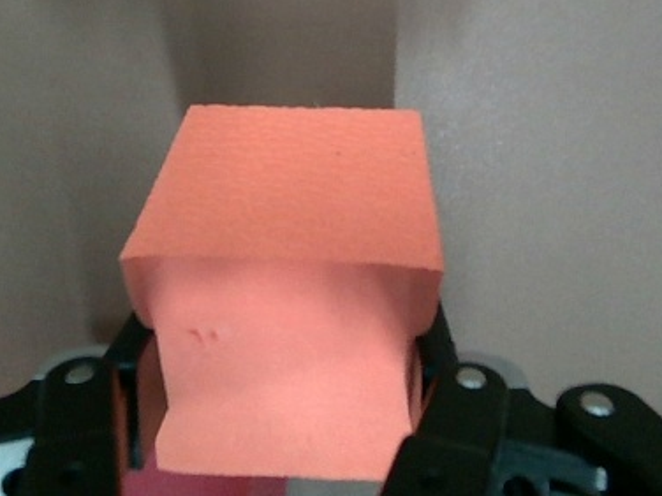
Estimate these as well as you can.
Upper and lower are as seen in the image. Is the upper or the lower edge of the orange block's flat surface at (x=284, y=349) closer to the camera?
upper
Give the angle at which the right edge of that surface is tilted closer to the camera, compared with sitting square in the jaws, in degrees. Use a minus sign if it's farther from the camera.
3
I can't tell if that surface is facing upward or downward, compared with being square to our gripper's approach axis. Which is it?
down
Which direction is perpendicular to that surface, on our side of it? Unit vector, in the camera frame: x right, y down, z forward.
[-0.05, 0.61, -0.79]
